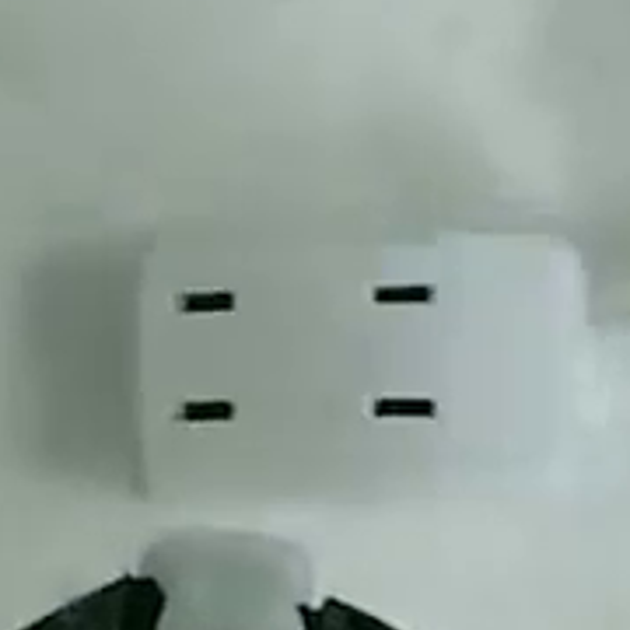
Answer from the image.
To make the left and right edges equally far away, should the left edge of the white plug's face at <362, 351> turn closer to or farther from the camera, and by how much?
Turn it 1 degree closer to the camera
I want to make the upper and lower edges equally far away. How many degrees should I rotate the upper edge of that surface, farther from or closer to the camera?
Turn it 7 degrees closer to the camera
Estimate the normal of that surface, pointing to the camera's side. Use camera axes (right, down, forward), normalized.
[-0.05, -0.15, -0.99]
